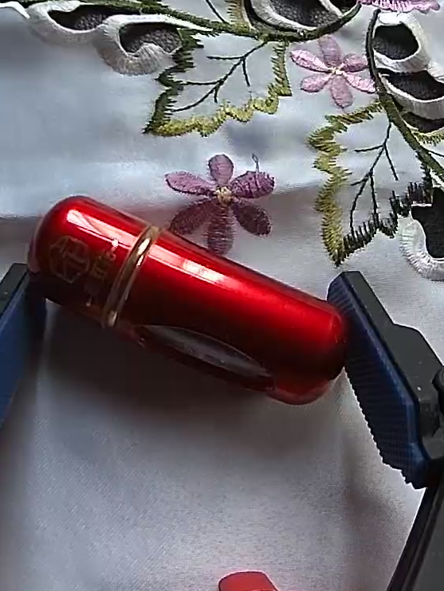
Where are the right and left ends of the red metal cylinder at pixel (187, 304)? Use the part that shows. (342, 366) and (36, 230)
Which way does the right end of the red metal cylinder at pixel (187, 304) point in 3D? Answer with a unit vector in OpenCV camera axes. [0.91, 0.40, 0.10]
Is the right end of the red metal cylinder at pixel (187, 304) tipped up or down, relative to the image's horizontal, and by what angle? Down by 24 degrees.
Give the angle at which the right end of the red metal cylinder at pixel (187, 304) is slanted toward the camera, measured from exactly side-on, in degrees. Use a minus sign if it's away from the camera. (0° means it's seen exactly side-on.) -3
